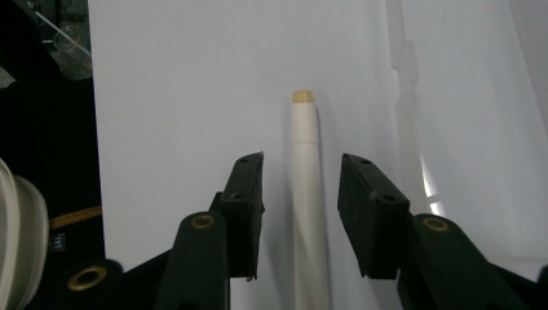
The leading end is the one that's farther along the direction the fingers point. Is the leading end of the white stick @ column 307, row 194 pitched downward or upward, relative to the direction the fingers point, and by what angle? up by 52°
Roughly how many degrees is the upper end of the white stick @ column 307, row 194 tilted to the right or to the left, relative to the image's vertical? left by 3°
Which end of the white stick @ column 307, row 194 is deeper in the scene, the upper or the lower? upper
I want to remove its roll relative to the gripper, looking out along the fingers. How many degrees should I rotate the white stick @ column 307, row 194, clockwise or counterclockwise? 0°
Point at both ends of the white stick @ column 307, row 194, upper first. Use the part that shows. column 302, row 90 and column 312, row 309
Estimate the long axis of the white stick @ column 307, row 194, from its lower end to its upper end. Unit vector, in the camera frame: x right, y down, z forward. [0.00, -0.94, 0.34]
